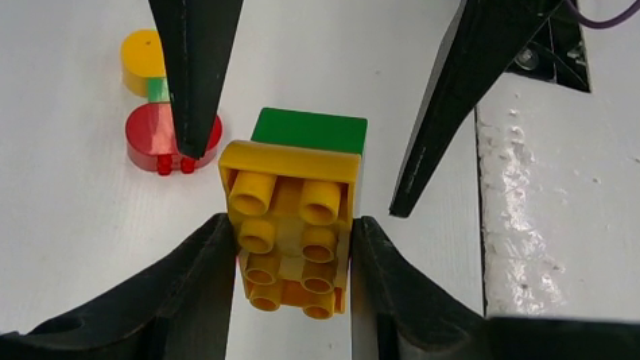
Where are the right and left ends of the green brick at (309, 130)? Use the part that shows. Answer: (365, 137) and (254, 123)
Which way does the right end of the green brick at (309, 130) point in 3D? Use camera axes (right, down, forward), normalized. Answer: x=0.99, y=0.14, z=-0.10
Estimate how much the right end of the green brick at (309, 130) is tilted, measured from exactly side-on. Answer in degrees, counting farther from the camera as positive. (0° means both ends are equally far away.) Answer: -7
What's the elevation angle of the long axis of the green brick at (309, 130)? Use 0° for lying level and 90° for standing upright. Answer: 19°
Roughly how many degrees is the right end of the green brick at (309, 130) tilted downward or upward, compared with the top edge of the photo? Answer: 7° down
